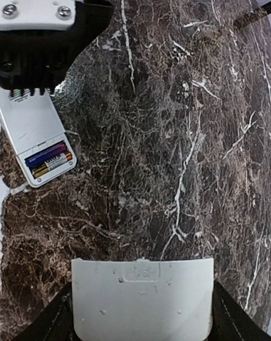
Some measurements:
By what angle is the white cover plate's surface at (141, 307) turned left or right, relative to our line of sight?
0 degrees
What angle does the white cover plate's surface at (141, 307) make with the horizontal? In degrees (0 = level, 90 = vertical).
34 degrees
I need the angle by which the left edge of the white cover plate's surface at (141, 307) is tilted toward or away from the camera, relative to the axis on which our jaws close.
0 degrees
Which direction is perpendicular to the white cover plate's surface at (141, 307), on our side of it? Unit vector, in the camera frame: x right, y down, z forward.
[-0.02, -0.19, -0.98]
